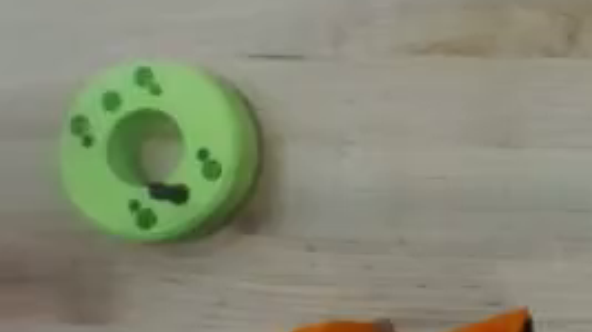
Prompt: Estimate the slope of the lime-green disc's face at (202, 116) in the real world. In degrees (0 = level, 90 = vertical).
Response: 0°

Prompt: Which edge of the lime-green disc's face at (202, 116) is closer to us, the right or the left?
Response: right

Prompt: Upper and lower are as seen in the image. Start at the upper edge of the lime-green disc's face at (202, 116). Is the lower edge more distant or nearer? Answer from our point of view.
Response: nearer

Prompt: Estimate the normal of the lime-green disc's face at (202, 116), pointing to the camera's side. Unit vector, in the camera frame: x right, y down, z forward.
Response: x=-0.48, y=-0.19, z=-0.86

